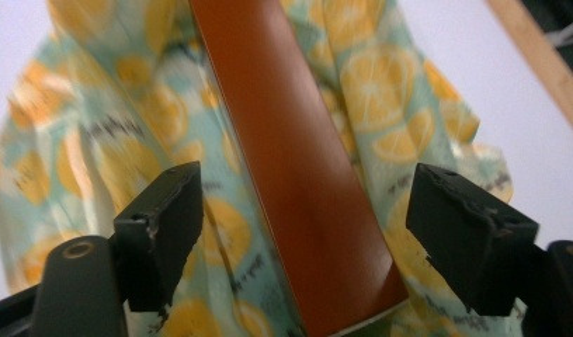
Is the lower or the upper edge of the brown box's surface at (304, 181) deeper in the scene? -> Upper
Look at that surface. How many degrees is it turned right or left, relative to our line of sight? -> 12 degrees right
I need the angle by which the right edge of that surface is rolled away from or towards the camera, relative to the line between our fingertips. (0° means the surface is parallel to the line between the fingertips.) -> 6 degrees away
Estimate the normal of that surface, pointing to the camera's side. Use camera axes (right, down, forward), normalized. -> [0.15, -0.29, -0.95]
